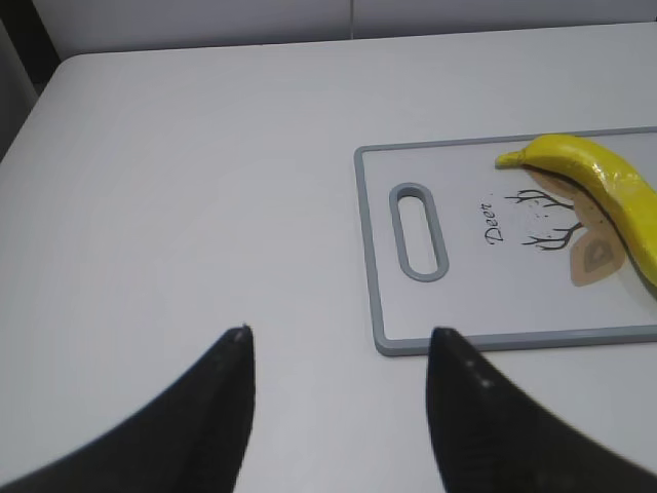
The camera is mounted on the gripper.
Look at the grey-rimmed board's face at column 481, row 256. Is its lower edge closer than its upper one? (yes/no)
Yes.
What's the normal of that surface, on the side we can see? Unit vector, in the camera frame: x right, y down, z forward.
x=-0.07, y=-0.62, z=-0.78
